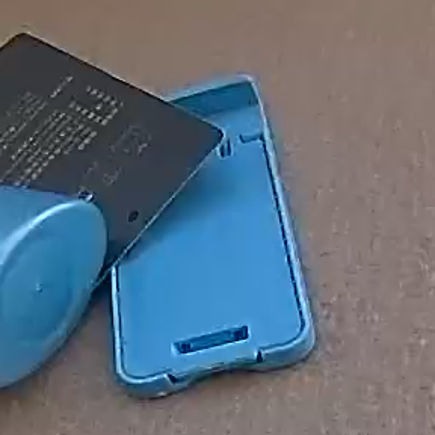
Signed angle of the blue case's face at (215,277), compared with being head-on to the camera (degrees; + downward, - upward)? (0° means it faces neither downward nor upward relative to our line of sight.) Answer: -41
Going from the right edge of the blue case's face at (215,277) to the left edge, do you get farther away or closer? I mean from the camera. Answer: Farther away
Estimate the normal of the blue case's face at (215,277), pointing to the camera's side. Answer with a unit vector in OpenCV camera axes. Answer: (-0.23, -0.69, -0.69)
